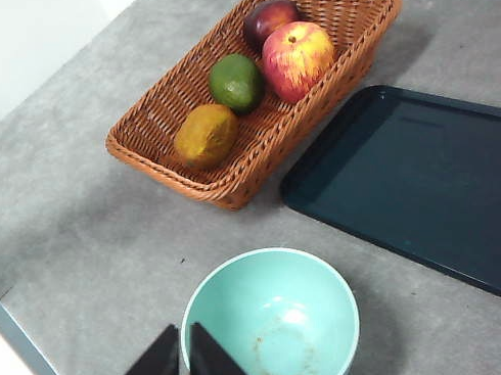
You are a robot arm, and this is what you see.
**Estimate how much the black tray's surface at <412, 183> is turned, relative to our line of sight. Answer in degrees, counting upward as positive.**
40

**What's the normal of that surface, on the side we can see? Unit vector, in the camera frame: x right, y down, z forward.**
(-0.28, -0.64, -0.72)

